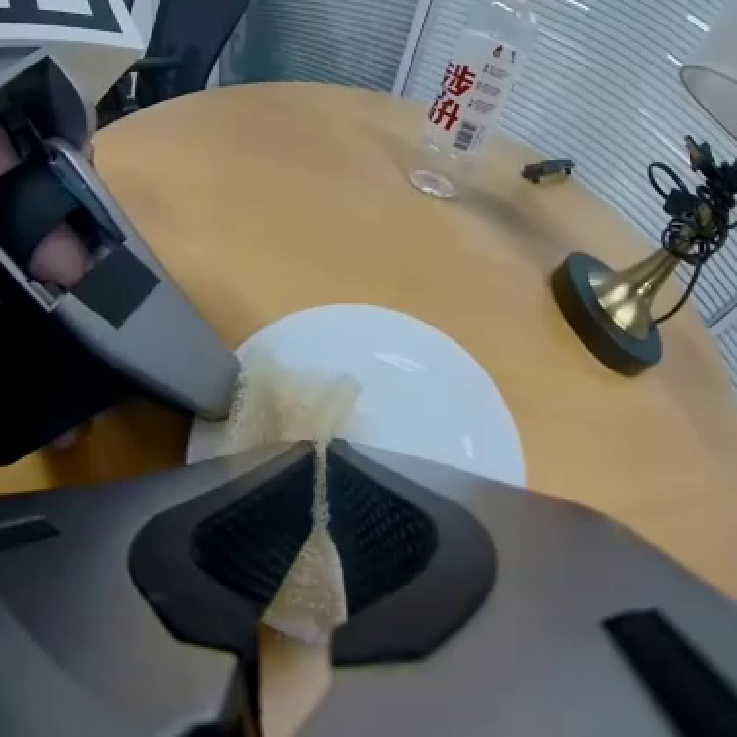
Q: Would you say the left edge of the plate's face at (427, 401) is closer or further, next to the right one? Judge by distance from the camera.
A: closer
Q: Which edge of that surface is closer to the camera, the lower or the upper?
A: the lower edge
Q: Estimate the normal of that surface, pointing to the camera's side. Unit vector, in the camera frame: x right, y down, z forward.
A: x=0.24, y=-0.39, z=-0.89
